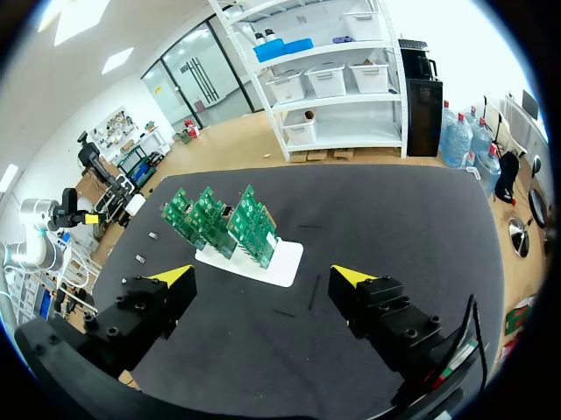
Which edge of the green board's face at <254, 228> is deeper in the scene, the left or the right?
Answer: Right
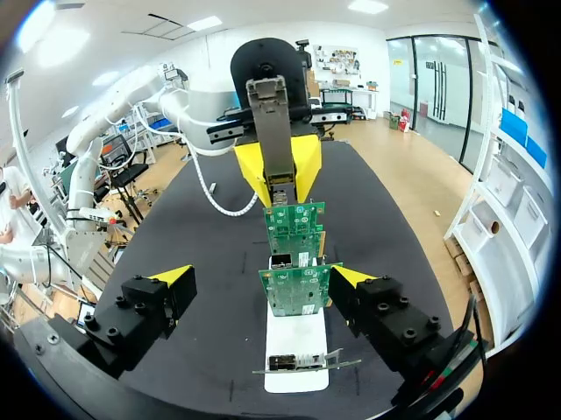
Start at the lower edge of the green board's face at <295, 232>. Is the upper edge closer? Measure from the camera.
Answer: Yes
